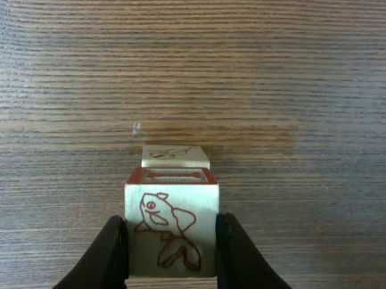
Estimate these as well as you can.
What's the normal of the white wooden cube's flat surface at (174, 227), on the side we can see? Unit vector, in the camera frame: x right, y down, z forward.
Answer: [0.08, 0.03, -1.00]
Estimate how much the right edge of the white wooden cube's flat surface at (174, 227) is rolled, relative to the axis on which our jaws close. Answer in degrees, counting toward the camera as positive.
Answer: -1
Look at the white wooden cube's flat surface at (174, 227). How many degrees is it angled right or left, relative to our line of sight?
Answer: Right by 1°
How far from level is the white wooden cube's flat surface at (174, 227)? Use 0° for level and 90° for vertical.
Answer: 11°
